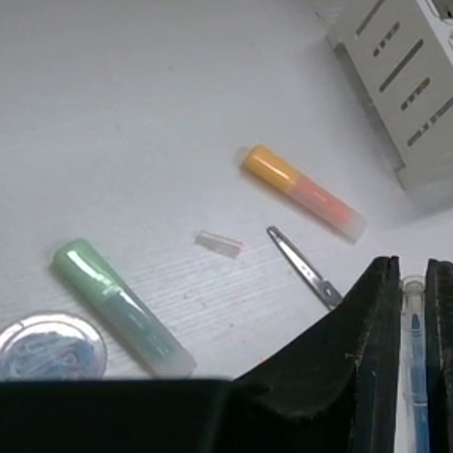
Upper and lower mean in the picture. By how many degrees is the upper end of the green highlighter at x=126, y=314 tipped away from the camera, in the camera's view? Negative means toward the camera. 4
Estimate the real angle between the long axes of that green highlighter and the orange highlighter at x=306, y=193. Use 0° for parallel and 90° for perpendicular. 18°
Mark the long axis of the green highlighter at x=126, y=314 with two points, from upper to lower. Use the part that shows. x=63, y=247 and x=186, y=378
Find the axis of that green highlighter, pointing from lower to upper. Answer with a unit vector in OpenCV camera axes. [-0.65, -0.76, 0.08]
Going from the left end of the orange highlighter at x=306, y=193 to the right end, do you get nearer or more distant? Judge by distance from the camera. more distant
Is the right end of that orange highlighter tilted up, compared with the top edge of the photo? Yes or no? no
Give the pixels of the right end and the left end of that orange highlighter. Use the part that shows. x=362, y=232 and x=249, y=152
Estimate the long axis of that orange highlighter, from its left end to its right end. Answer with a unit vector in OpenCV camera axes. [0.82, 0.57, 0.08]
